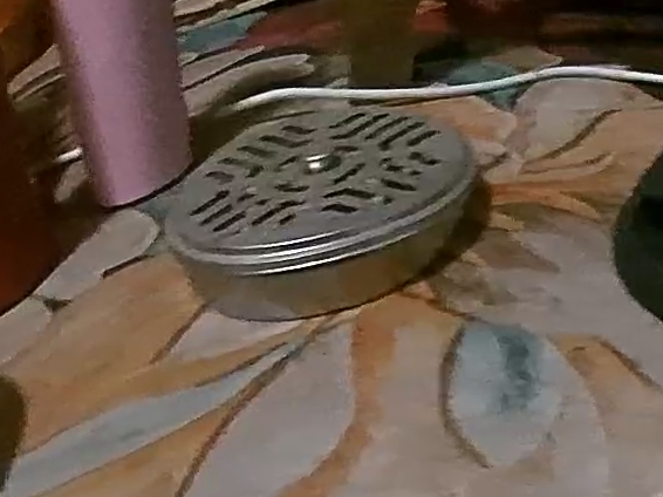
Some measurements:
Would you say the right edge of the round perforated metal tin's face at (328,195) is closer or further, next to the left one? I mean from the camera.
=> closer
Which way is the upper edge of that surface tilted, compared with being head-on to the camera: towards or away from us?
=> away from us
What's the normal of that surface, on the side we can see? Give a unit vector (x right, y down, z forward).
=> (-0.14, -0.82, -0.56)
